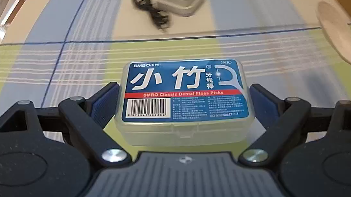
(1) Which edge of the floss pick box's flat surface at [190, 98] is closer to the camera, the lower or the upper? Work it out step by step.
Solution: Normal (right, down, forward): [-0.04, -0.56, -0.83]
Result: The lower edge
